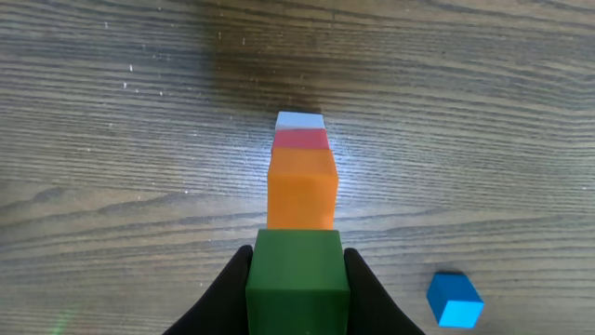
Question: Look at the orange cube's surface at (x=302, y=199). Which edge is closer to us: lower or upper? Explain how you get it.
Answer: Normal (right, down, forward): [-0.05, 0.33, -0.94]
Result: the upper edge

